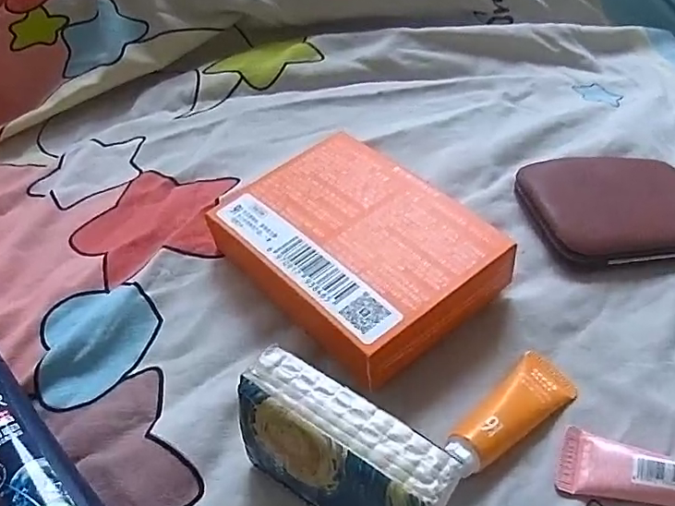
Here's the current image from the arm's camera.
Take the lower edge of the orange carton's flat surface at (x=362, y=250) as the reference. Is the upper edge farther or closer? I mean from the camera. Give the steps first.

Normal (right, down, forward): x=-0.09, y=-0.68, z=-0.73
Result: farther

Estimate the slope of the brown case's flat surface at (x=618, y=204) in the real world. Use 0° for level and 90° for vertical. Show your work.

Normal (right, down, forward): x=-0.01, y=-0.66, z=-0.75
Up: x=-0.02, y=-0.67, z=-0.74
Result: 1°

